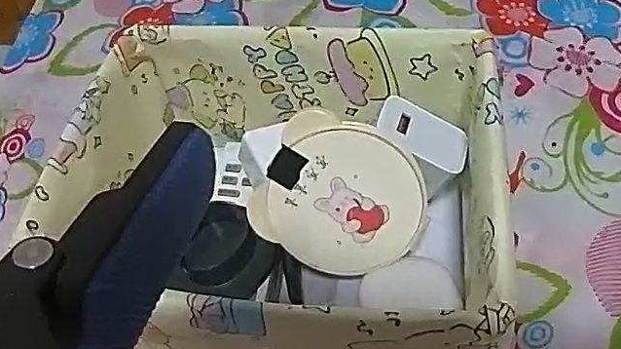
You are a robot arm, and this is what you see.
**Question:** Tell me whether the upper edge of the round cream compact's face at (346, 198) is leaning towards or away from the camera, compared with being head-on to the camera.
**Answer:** Towards the camera

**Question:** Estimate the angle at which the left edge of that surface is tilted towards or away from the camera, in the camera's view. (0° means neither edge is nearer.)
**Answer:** Away from the camera by 2 degrees

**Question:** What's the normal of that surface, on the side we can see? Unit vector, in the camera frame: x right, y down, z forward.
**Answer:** x=-0.10, y=0.28, z=-0.96

